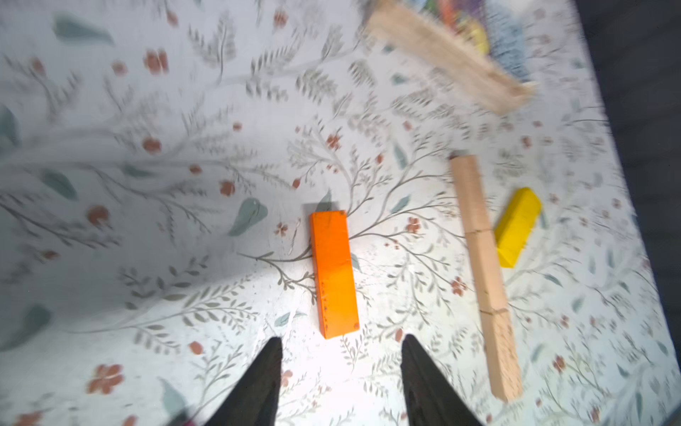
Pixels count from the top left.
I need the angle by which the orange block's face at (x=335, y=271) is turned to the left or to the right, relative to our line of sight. right by 17°
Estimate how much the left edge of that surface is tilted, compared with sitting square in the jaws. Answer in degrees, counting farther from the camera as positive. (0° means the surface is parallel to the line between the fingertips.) -18
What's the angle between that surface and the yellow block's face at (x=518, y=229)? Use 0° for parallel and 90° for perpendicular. 3°
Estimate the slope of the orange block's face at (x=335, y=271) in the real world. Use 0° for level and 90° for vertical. 2°
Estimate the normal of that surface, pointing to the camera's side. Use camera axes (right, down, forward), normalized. (0.31, -0.16, -0.94)
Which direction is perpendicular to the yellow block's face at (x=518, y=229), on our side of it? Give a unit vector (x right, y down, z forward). (0.34, -0.13, -0.93)
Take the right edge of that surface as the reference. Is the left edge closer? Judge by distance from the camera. yes
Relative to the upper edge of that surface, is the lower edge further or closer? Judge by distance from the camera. closer
